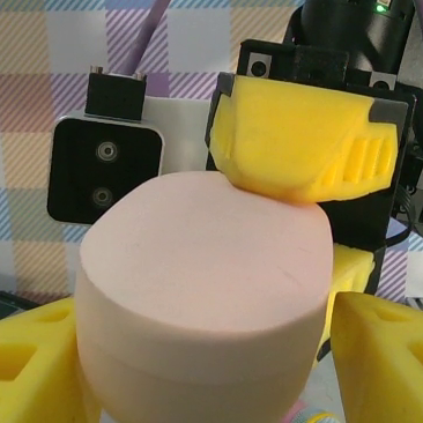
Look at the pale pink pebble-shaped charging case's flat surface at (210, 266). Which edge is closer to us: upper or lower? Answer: lower
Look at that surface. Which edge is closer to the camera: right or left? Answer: left
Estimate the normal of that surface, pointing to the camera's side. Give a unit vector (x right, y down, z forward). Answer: [0.15, -0.84, -0.52]
